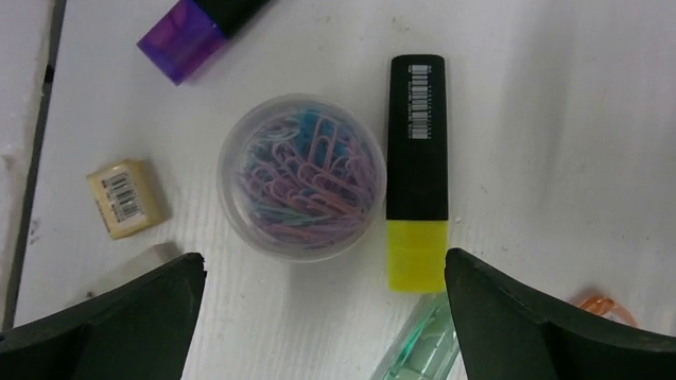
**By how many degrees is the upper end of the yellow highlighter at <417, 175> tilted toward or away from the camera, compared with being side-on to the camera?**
Away by 5 deg

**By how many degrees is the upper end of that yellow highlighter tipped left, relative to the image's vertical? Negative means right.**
0

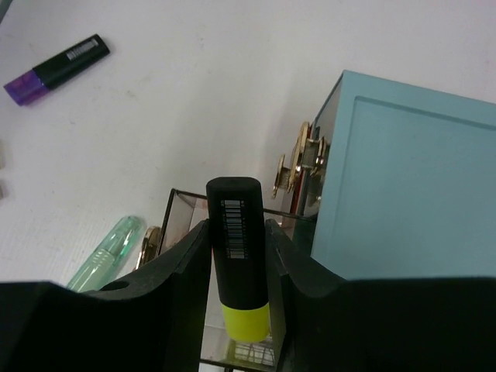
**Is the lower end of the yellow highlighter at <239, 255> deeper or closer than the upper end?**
Deeper

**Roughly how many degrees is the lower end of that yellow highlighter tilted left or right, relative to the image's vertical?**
Right by 6 deg

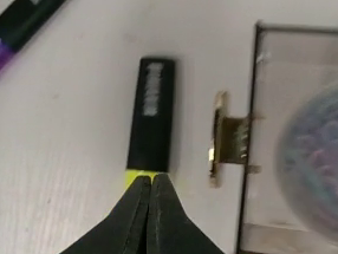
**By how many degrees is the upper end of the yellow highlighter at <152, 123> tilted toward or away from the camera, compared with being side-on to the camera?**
Away by 6 deg

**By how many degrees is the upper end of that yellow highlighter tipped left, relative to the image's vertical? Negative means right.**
-6

